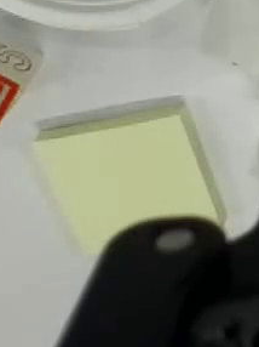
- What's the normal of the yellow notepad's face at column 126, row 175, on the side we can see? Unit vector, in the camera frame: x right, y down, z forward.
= (-0.25, 0.59, -0.77)
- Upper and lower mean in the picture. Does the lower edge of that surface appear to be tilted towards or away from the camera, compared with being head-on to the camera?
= away
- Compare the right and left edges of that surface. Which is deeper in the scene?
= left
